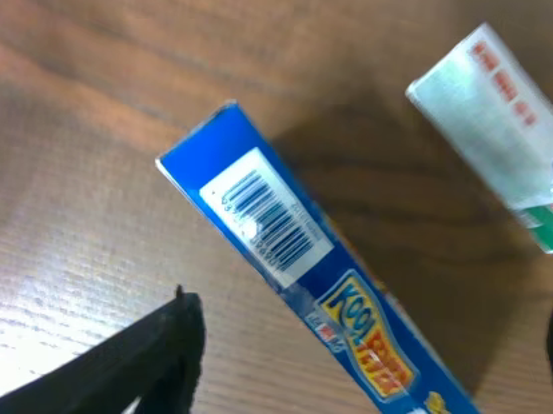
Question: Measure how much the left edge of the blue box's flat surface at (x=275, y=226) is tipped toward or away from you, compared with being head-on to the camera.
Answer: 0 degrees.

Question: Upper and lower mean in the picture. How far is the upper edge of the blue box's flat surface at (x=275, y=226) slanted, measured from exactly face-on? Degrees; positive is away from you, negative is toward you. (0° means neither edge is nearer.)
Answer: 1

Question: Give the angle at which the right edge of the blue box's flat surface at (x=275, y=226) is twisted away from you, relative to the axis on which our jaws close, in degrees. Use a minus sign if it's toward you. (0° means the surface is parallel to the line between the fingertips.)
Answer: 13

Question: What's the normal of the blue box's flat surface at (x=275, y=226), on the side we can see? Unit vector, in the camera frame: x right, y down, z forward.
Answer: (0.00, -0.07, -1.00)

